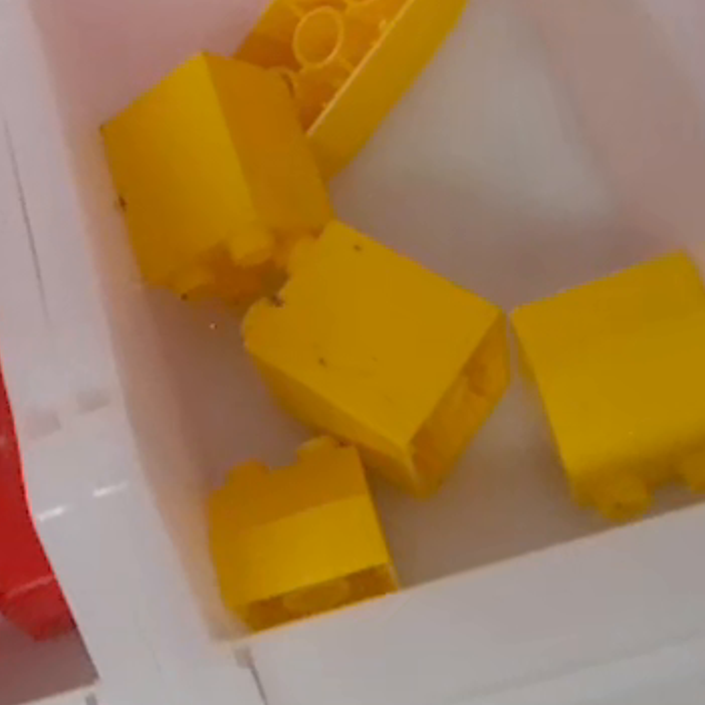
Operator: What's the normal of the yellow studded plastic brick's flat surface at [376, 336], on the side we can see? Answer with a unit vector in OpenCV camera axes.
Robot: [-0.14, -0.40, -0.91]
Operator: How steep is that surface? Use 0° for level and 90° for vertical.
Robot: 1°.
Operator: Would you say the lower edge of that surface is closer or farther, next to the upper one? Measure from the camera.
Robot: Closer.
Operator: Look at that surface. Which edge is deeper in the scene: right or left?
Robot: Left.
